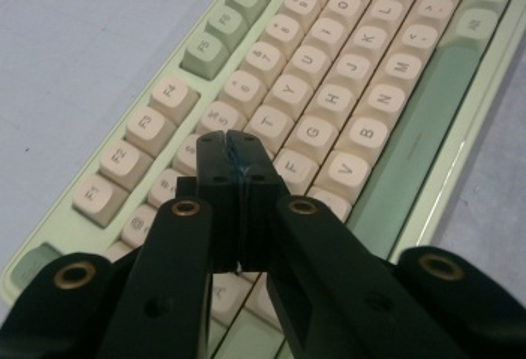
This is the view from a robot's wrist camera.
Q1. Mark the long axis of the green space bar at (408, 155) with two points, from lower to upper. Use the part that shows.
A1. (365, 249) and (459, 46)

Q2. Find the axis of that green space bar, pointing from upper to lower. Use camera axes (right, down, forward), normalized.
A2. [-0.47, 0.82, -0.32]

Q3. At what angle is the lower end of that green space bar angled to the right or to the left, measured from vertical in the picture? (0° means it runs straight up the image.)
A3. 25 degrees left

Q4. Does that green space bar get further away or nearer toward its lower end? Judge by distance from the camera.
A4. Nearer

